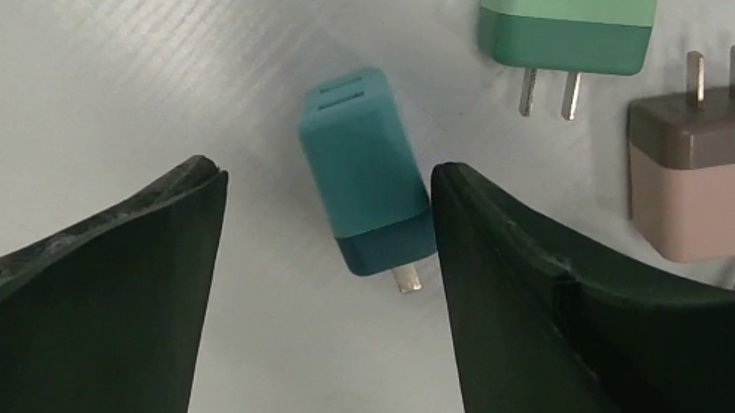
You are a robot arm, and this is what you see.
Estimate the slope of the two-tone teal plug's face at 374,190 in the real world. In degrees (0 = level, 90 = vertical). 3°
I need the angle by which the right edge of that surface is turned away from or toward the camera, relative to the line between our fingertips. away from the camera by 1°
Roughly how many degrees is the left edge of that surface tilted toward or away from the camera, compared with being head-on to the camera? toward the camera by 5°
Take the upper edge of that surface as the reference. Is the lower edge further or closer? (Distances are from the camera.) further
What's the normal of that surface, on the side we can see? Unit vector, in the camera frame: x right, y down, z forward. [0.07, 0.41, -0.91]
